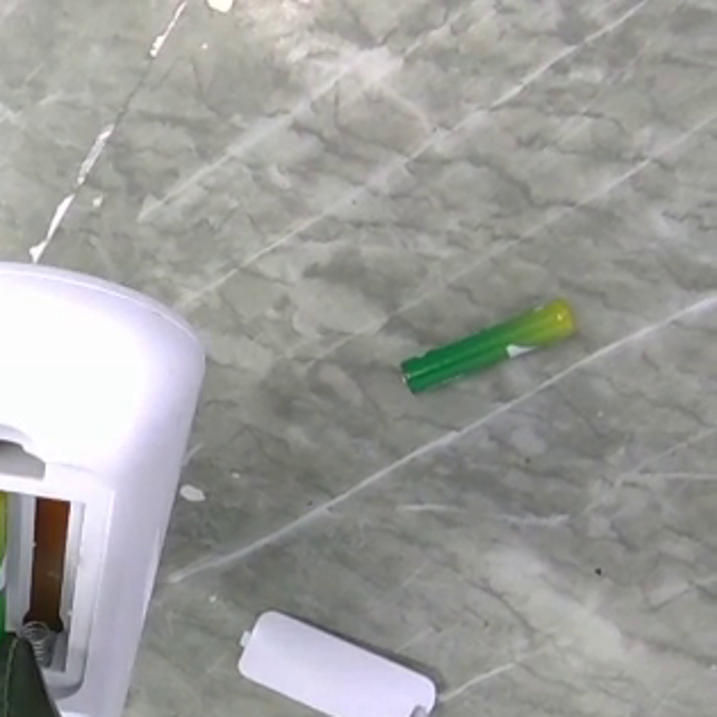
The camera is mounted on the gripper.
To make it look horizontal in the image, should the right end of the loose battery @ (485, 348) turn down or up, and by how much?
Turn it down by 21°
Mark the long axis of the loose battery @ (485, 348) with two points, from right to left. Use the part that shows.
(573, 313) and (404, 379)
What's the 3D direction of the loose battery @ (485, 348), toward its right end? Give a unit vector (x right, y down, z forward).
(0.93, -0.37, -0.07)
